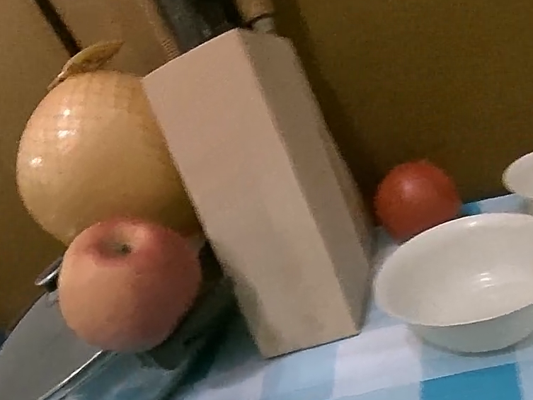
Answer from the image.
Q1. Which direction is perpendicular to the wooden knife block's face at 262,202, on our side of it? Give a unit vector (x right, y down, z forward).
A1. x=-0.29, y=0.21, z=-0.93

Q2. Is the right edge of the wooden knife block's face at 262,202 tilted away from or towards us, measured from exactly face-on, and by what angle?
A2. towards us by 18 deg

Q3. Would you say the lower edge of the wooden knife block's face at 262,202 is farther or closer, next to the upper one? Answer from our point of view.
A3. farther

